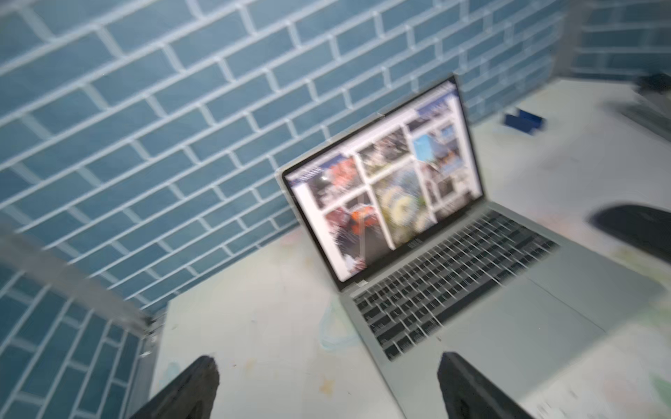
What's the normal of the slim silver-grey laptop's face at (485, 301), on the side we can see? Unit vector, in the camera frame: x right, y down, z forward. (-0.31, -0.73, -0.60)
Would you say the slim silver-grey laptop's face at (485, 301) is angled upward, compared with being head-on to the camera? yes
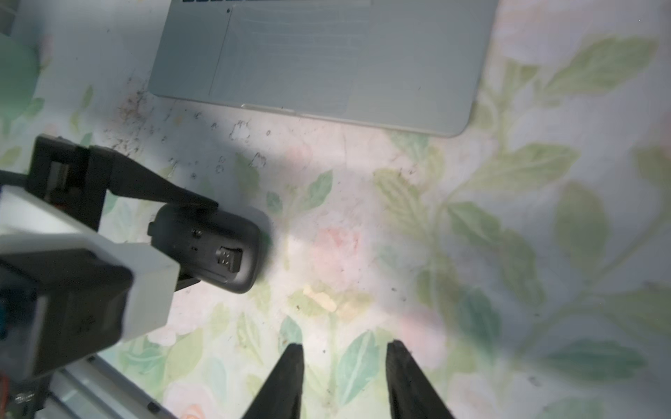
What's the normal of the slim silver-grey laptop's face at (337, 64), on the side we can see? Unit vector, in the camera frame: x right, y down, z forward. (-0.31, -0.10, -0.95)
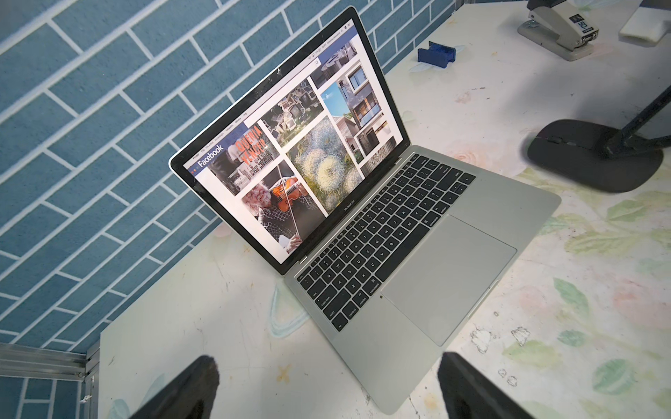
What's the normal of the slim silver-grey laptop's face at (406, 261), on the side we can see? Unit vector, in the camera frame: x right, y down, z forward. (-0.33, -0.57, -0.75)
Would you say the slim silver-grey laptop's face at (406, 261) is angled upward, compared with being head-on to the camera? yes
